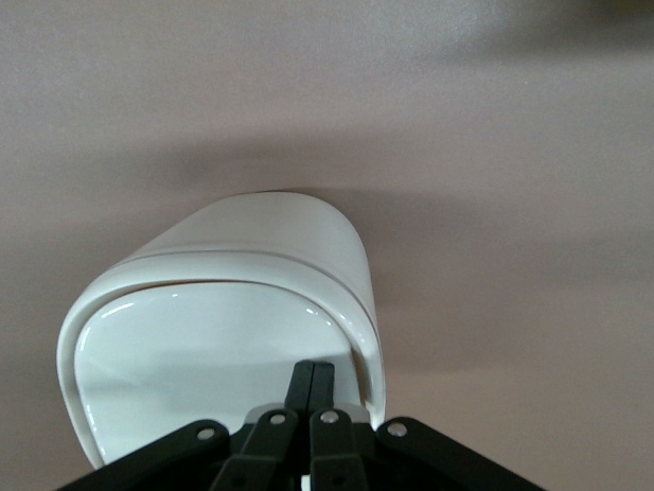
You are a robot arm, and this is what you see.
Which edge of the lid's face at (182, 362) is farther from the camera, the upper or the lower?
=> The lower edge
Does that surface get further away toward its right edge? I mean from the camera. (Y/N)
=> N
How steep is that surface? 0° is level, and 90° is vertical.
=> 1°
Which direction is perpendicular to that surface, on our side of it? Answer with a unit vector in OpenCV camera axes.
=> (-0.08, 0.37, -0.93)
